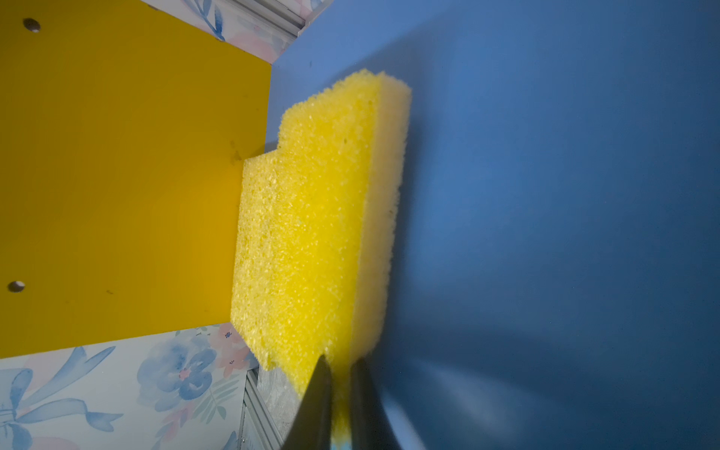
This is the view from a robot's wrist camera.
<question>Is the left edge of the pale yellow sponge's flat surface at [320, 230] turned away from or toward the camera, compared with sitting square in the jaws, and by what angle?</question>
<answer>52 degrees away from the camera.</answer>
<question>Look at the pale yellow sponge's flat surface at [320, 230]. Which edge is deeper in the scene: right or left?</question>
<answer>The left edge.</answer>
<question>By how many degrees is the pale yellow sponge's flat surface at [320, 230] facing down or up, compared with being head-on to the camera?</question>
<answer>1 degree up.</answer>
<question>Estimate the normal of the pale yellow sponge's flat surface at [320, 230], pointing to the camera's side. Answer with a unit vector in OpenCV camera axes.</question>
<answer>[-0.73, -0.02, -0.68]</answer>
